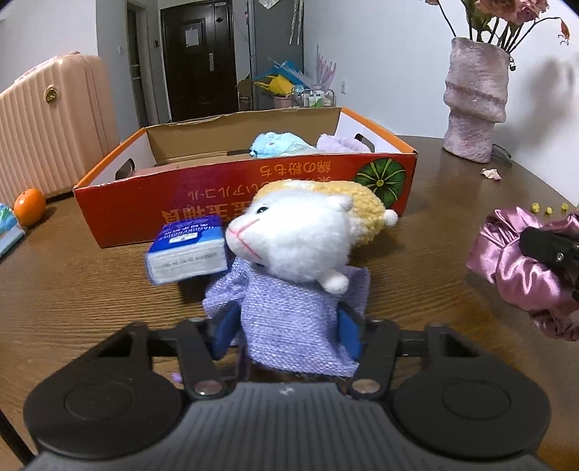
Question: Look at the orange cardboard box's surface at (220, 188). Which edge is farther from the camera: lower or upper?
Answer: lower

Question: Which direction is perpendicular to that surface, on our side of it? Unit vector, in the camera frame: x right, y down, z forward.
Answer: (0.15, 0.63, -0.76)

